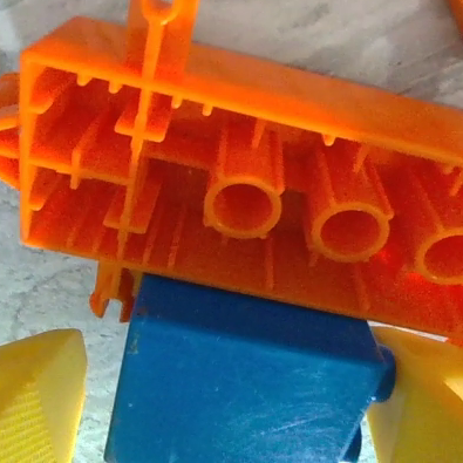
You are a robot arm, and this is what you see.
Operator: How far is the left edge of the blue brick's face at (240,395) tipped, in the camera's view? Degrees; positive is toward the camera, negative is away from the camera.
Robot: 1
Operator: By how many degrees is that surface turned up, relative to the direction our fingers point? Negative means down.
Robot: 4
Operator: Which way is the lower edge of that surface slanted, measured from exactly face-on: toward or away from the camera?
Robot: Away from the camera.
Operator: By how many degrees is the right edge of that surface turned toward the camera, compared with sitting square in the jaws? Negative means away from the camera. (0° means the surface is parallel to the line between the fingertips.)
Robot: 1
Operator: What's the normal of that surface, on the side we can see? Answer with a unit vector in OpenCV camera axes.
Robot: (0.00, 0.46, -0.89)
